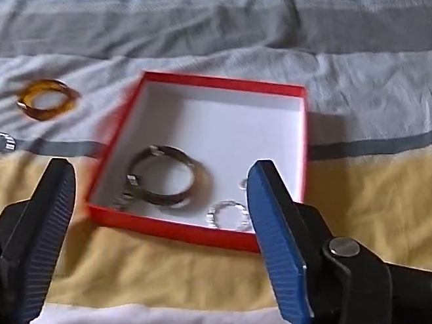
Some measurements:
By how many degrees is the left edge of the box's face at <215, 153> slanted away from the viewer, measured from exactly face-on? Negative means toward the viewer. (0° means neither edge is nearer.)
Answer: -3
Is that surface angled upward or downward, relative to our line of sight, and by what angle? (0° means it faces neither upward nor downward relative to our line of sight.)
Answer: Up by 39°.
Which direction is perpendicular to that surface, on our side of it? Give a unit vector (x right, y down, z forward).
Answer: [0.04, -0.61, -0.79]
